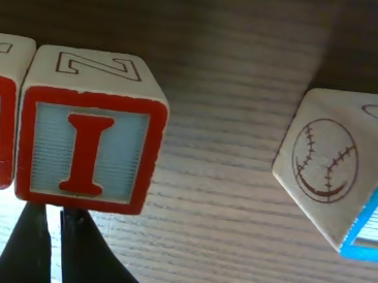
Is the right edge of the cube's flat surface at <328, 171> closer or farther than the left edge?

closer

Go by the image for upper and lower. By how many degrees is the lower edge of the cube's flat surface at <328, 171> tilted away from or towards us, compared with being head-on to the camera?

towards us by 6°

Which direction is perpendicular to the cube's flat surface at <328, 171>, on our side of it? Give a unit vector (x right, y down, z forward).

x=-0.93, y=-0.10, z=-0.35

